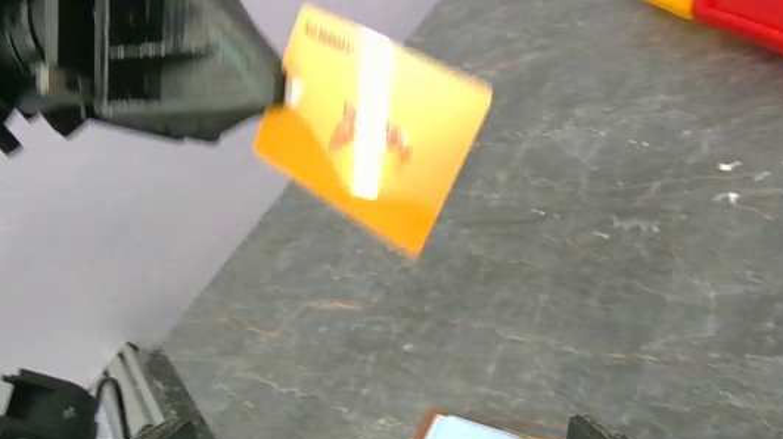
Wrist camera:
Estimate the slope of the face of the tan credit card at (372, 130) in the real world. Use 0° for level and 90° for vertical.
37 deg
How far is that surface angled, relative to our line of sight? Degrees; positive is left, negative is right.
33
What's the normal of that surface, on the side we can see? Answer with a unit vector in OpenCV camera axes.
(-0.51, -0.12, -0.85)
